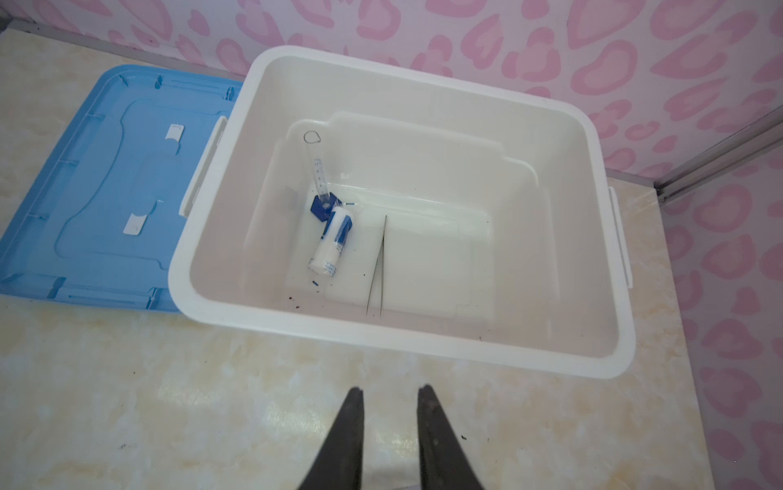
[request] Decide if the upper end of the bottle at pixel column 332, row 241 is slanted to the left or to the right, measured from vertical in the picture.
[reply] Right
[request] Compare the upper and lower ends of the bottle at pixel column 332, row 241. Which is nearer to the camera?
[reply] Lower
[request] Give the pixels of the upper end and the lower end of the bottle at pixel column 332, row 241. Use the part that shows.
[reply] column 345, row 207 and column 319, row 275
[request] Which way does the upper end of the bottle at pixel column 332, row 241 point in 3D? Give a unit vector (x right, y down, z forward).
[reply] x=0.28, y=-0.88, z=0.37
